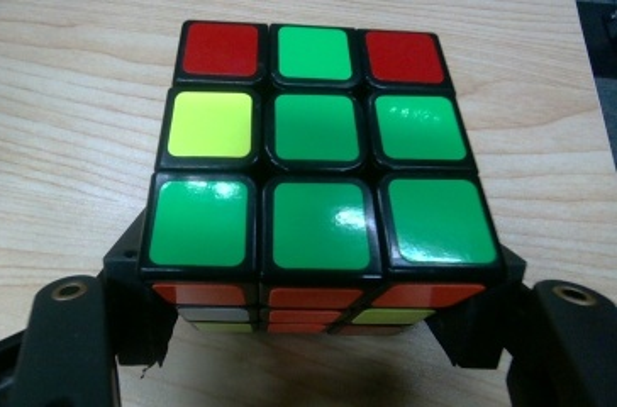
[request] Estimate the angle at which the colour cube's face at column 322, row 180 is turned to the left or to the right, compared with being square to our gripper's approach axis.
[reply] 0°.
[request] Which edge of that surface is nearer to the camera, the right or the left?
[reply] Left.
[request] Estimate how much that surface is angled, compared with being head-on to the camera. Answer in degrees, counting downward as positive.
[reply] -27
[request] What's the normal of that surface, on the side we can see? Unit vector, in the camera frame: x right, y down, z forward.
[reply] (0.14, -0.39, -0.91)
